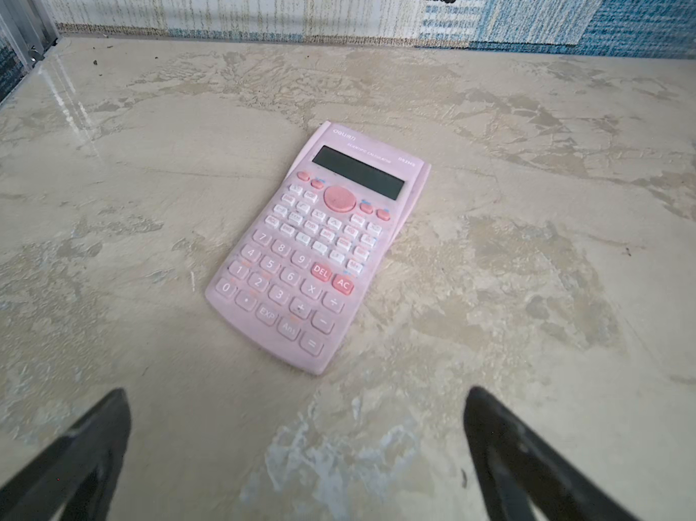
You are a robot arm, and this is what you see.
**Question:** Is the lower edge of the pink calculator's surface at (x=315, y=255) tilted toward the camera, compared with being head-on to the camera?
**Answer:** yes

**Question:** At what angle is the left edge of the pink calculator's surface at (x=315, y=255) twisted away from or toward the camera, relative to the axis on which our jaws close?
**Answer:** 0°

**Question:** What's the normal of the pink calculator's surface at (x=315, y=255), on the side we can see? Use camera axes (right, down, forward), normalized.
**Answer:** x=0.11, y=-0.49, z=-0.87

